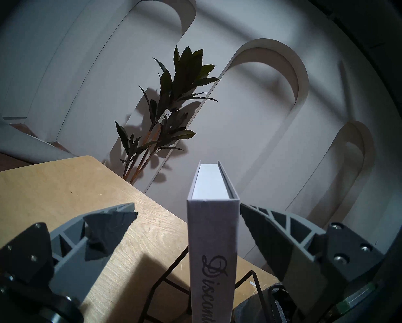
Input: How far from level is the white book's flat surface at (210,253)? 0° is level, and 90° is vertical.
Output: 89°
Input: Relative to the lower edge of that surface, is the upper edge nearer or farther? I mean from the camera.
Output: Nearer
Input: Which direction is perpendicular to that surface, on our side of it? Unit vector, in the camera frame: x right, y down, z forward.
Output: [-0.04, 0.17, -0.98]
